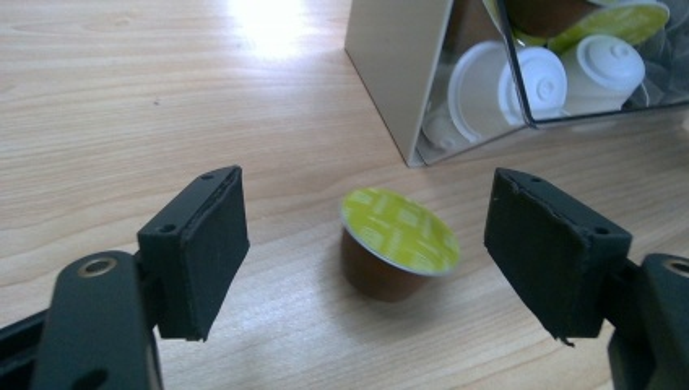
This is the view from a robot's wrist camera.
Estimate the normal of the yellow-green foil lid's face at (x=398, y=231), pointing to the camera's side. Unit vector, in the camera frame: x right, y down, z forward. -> (0.31, -0.74, -0.59)
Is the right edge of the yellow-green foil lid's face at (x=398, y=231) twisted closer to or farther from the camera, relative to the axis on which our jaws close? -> farther from the camera
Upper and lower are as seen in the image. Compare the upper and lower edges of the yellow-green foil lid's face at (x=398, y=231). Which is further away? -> the upper edge
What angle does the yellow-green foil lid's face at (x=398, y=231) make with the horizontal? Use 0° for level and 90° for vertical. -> 18°
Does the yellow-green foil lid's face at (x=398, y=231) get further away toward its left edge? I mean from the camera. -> no
